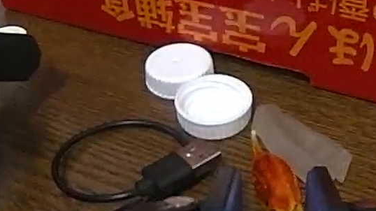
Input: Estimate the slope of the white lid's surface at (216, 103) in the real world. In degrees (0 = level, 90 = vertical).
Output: 5°
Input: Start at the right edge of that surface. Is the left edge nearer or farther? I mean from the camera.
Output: Farther
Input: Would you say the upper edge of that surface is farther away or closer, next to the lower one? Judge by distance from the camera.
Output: Farther away
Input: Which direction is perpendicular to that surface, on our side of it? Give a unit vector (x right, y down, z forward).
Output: (-0.15, -0.70, -0.69)
